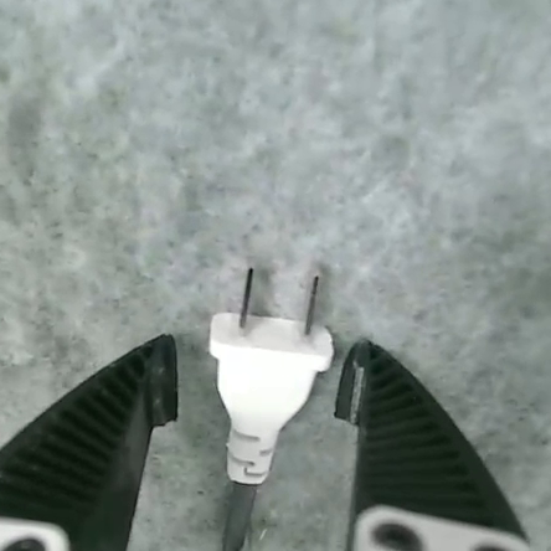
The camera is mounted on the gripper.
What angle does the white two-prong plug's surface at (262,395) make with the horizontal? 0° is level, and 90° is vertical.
3 deg
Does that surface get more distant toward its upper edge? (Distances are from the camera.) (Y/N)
N
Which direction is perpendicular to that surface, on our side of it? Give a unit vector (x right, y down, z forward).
[0.02, 0.48, -0.88]
